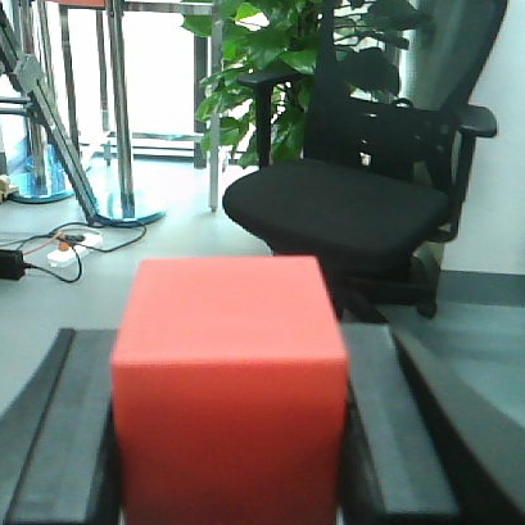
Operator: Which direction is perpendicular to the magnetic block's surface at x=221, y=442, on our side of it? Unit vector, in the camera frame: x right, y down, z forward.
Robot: [0.09, 0.42, -0.90]
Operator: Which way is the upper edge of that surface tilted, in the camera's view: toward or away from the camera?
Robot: toward the camera
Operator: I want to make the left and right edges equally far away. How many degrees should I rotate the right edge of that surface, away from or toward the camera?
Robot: turn it 2° toward the camera
